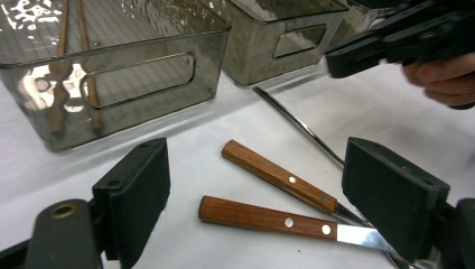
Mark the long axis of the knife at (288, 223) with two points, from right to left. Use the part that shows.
(394, 242) and (199, 208)
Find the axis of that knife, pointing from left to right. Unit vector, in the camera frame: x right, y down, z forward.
[0.98, 0.20, 0.09]
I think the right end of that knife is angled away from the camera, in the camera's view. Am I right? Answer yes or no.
yes
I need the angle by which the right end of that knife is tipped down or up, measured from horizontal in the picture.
10° down
